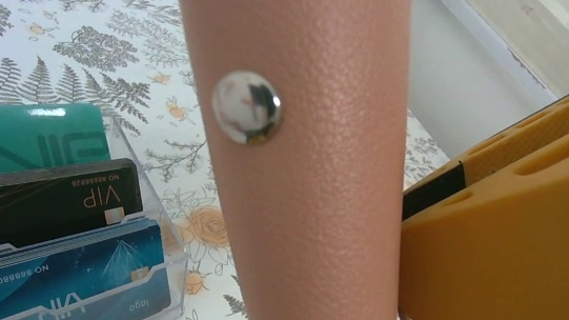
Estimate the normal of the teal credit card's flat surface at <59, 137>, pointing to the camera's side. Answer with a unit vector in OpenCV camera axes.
(0.73, 0.00, -0.68)
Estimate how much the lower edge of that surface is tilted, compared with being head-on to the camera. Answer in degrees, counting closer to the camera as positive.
3
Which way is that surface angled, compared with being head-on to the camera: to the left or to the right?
Right
